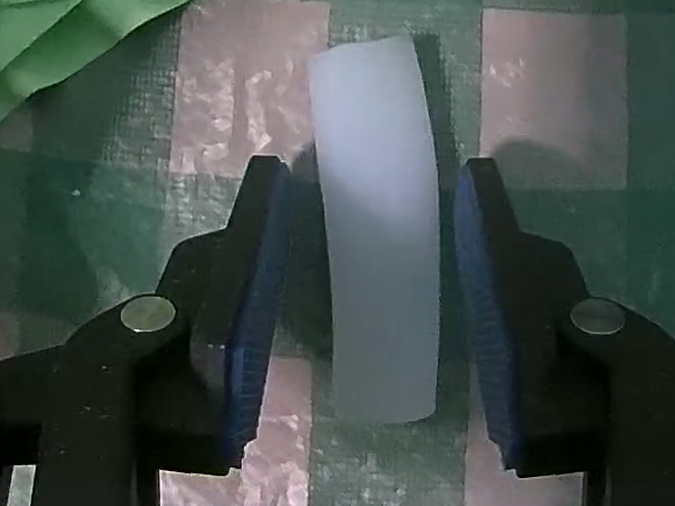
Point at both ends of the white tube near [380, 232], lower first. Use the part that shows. [393, 423] and [367, 39]
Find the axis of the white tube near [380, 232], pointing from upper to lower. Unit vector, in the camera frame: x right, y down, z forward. x=0.06, y=0.99, z=0.11
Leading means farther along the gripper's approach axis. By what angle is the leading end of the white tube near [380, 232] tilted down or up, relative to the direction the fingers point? 62 degrees up
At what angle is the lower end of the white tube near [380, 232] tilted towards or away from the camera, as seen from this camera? 5 degrees away
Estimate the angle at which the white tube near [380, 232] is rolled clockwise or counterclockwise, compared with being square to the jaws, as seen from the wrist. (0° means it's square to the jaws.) 4 degrees counterclockwise
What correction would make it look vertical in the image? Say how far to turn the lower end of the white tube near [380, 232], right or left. Turn it 4 degrees left
